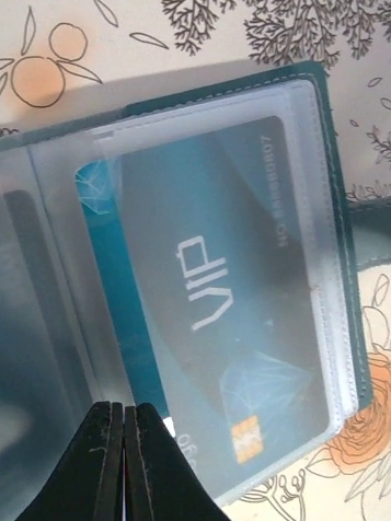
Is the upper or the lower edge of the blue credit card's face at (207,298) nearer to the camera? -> Upper.
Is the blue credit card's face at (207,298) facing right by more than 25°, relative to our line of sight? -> Yes.
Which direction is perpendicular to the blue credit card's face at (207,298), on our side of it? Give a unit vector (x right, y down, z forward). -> x=0.56, y=0.11, z=-0.82
